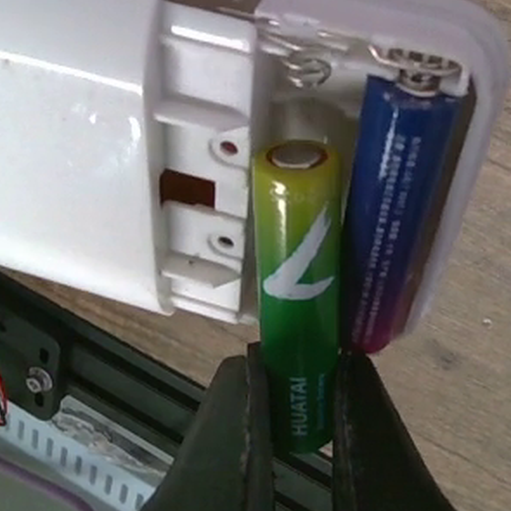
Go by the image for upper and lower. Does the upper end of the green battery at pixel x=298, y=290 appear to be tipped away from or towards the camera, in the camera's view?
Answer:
towards the camera
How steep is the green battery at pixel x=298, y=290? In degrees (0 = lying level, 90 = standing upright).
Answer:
6 deg
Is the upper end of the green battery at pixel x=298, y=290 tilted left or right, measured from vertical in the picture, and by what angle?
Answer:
0 deg
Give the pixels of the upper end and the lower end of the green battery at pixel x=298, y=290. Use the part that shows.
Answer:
x=298, y=141 and x=298, y=453
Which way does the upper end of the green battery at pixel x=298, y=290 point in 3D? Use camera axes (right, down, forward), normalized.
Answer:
(-0.03, -0.80, -0.60)
